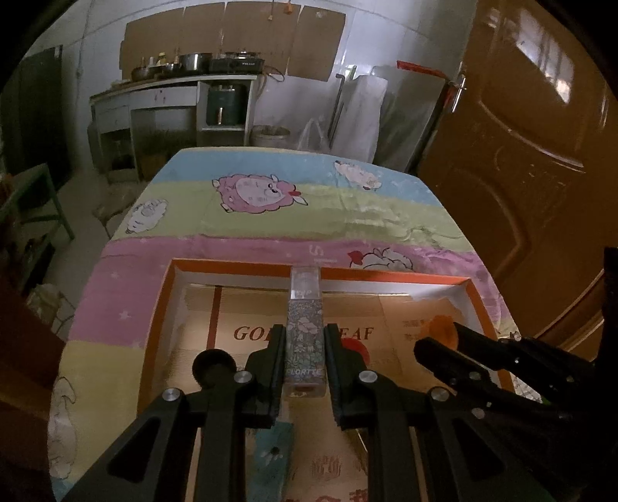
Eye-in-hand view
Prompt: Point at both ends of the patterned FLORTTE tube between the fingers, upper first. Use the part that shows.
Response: x=307, y=265 and x=305, y=397

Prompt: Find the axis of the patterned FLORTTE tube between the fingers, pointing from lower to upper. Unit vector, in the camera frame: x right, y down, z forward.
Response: [0.00, -0.65, 0.76]

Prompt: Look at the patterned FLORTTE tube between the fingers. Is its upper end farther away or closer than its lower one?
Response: Farther away.

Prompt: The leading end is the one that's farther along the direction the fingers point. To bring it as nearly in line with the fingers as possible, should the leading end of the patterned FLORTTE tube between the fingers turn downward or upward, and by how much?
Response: Turn it 30° downward.

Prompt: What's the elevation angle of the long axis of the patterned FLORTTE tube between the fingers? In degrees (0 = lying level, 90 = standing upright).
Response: 3°.

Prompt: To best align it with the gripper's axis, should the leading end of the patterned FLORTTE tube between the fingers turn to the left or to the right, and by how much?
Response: Turn it 1° to the left.

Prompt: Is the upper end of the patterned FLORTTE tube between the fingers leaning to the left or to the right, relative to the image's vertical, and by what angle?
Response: 1° to the right.

